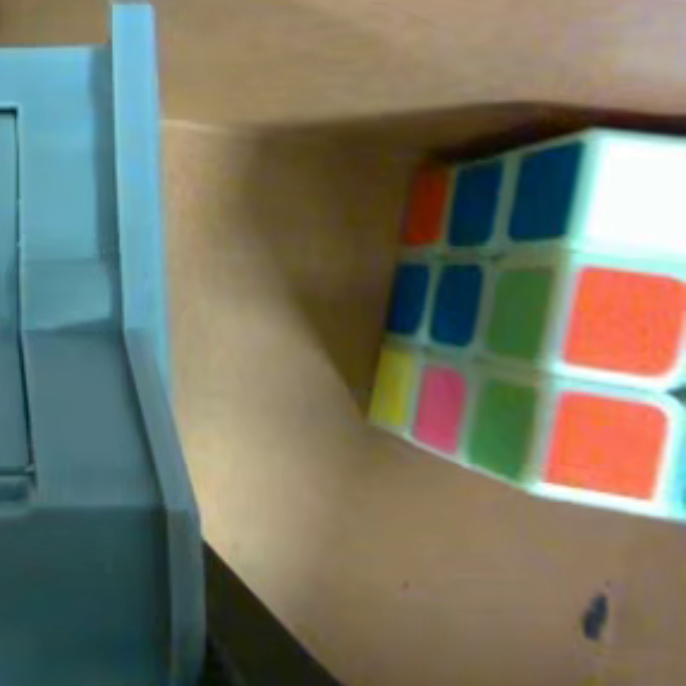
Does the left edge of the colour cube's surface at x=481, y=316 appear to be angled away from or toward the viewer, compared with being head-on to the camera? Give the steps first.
Normal (right, down, forward): (-0.92, -0.16, -0.36)
Result: away

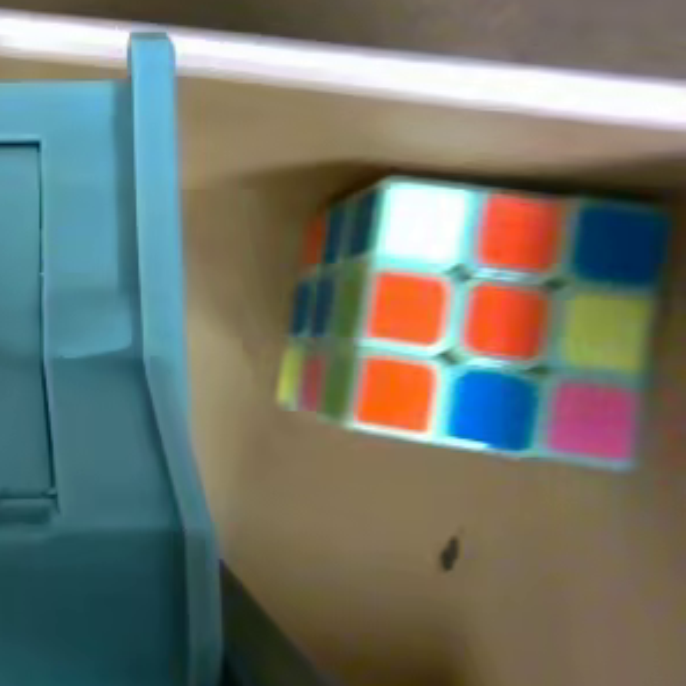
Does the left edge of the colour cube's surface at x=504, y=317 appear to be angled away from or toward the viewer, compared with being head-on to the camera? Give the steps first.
Normal (right, down, forward): (0.31, -0.02, -0.95)
Result: toward

